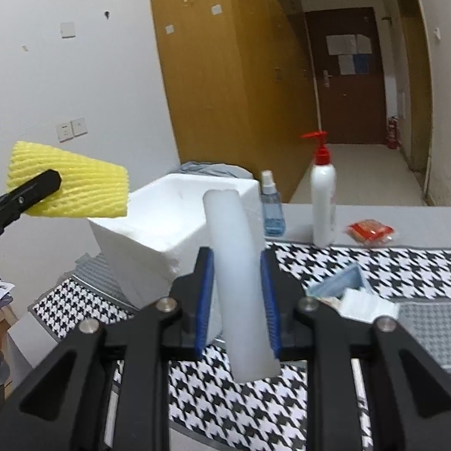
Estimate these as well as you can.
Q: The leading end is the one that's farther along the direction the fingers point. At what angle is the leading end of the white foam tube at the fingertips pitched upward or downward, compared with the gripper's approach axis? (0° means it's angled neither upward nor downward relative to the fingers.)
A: upward by 43 deg
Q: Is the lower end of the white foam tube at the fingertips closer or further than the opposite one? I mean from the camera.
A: closer
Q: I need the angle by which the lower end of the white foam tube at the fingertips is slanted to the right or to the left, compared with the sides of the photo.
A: to the right by 9 deg
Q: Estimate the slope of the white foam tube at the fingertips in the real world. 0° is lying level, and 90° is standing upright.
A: 37 deg
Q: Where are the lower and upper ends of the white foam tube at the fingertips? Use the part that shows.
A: [255, 381] and [222, 187]
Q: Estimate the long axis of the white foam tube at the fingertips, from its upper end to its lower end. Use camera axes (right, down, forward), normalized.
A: [0.14, 0.91, -0.40]
